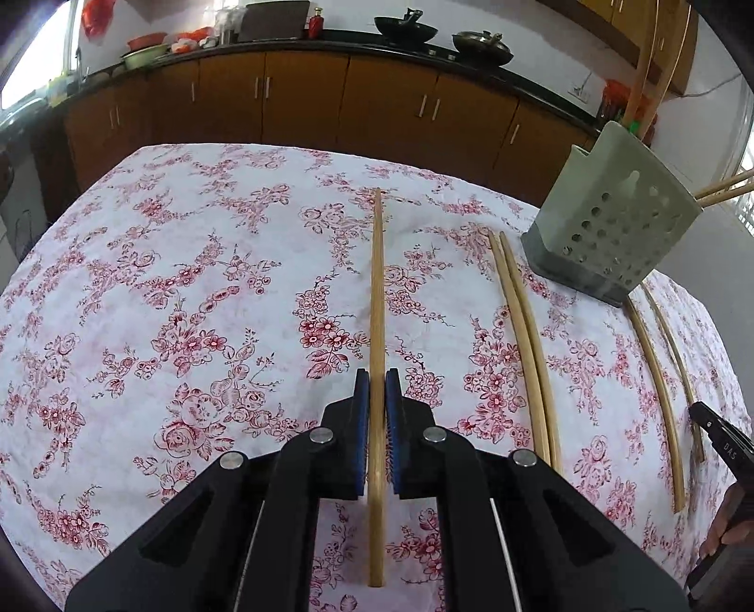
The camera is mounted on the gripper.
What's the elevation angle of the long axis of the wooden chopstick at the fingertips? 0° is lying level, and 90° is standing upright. 1 deg.
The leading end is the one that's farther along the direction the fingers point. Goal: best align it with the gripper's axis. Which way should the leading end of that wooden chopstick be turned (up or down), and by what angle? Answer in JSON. {"turn": "down", "degrees": 37}
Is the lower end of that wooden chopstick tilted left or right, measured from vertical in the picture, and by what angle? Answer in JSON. {"direction": "none", "degrees": 0}
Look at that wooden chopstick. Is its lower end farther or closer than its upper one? Closer.
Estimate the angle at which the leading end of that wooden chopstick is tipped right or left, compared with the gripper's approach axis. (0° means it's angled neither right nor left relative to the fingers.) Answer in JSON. {"direction": "right", "degrees": 1}
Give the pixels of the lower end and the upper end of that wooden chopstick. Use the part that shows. (377,587) and (377,189)
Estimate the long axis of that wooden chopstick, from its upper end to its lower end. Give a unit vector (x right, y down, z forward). [0.00, 0.79, -0.62]
